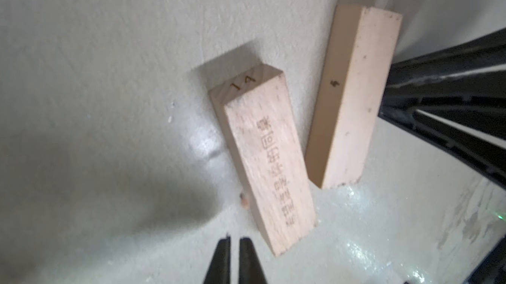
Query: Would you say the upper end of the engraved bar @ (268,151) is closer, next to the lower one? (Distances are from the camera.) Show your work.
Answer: Ends: upper (245,68); lower (294,251)
Axis, lower to upper (right, down, forward): [-0.24, -0.78, -0.58]
Result: Yes.
